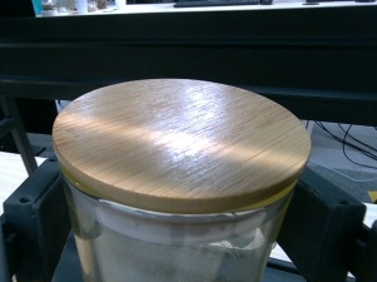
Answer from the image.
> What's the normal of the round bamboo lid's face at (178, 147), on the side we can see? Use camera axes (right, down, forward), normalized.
x=0.11, y=-0.83, z=-0.54
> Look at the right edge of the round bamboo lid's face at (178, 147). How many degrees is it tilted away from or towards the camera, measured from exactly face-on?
away by 9°
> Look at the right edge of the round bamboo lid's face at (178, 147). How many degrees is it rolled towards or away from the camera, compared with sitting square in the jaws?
0°
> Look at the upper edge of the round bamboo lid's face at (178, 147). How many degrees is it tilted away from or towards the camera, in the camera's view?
away by 56°
